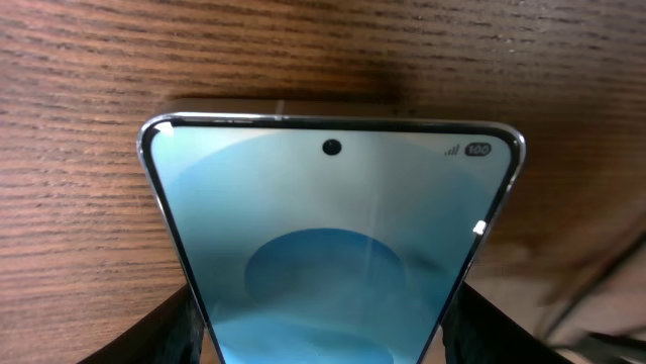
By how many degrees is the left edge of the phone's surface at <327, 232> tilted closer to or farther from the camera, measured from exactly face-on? closer to the camera by 3°
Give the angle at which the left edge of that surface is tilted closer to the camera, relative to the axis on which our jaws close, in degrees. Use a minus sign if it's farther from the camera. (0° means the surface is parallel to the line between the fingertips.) 2
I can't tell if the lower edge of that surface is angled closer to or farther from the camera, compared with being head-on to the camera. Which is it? farther from the camera
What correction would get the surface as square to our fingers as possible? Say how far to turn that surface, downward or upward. turn it upward by 10°
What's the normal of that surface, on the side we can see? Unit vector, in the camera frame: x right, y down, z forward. x=0.02, y=0.59, z=-0.81
